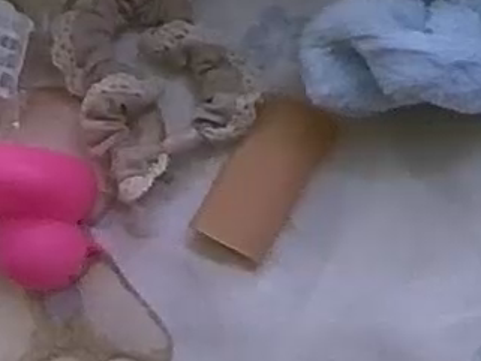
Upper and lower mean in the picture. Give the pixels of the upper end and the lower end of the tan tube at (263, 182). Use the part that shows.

(305, 101) and (219, 261)

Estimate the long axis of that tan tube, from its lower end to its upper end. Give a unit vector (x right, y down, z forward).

x=0.44, y=-0.84, z=0.32

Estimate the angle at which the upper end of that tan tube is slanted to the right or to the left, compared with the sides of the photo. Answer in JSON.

{"direction": "right", "degrees": 28}

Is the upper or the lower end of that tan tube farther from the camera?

The upper end.

